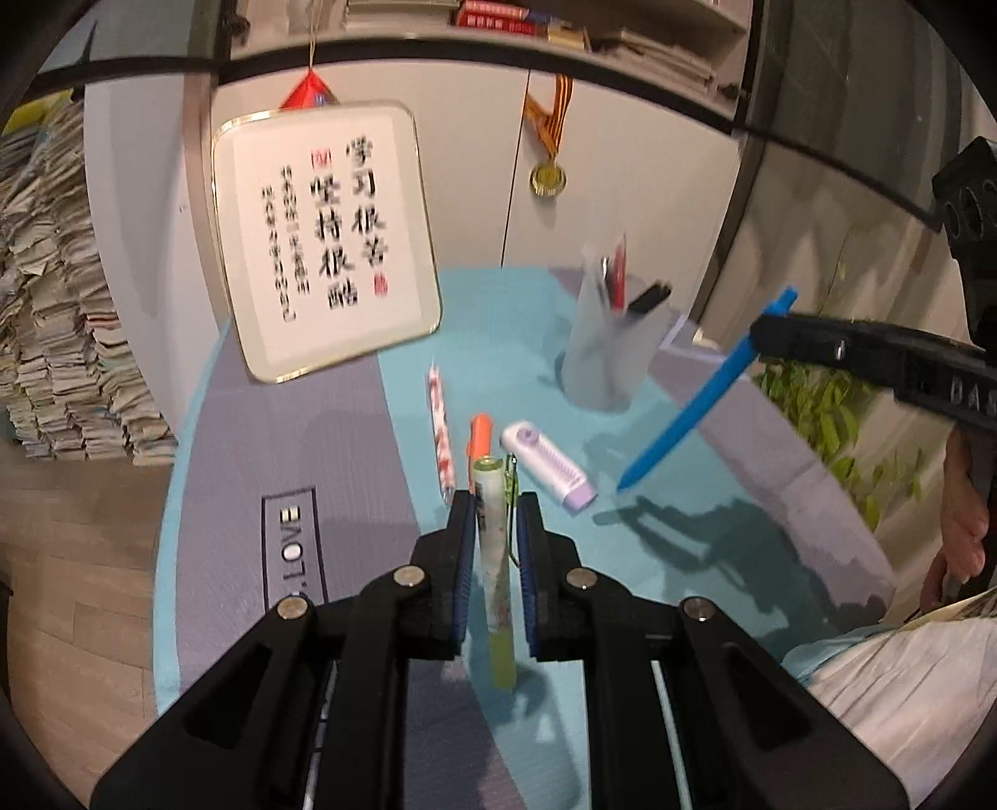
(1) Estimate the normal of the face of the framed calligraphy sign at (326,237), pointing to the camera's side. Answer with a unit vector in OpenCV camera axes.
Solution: x=0.56, y=0.24, z=-0.79
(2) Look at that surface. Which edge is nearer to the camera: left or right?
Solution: The left edge
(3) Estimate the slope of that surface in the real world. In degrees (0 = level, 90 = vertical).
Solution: 65°
